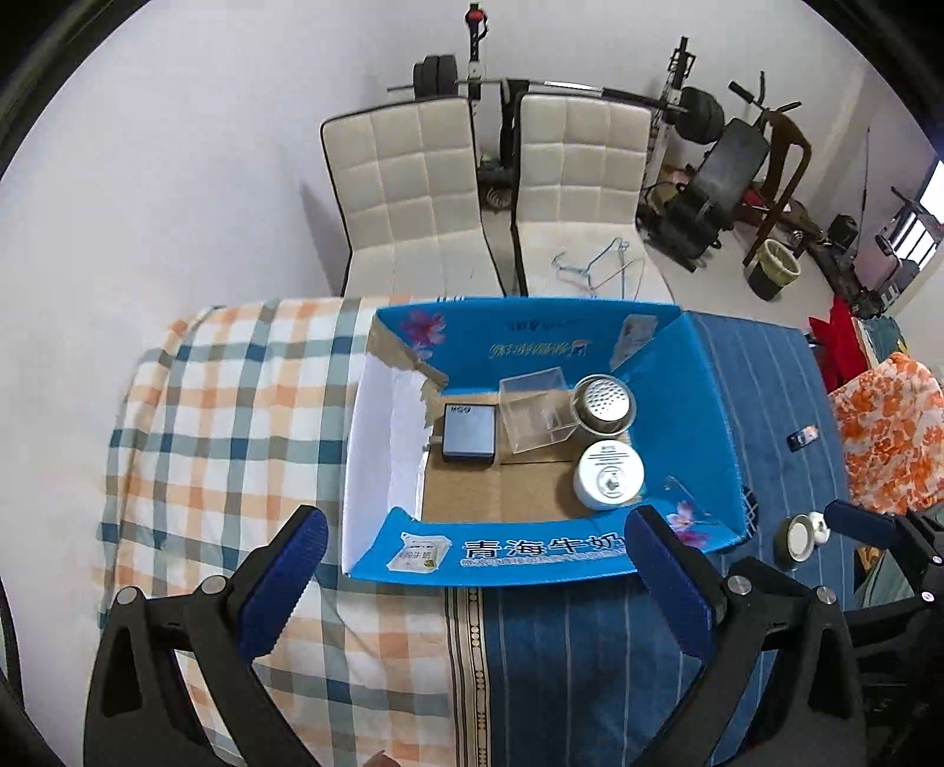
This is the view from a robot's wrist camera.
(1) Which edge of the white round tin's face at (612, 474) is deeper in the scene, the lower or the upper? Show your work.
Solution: Normal (right, down, forward): (-0.10, -0.48, -0.87)
Result: Upper.
